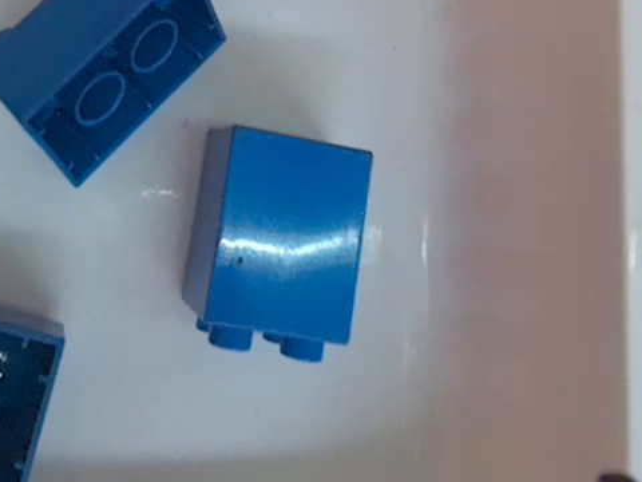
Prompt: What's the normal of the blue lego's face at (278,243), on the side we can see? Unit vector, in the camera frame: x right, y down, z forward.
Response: [0.27, 0.08, -0.96]

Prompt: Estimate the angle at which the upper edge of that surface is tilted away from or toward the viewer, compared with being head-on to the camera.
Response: toward by 5°

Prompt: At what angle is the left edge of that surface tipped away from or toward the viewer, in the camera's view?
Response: toward by 13°

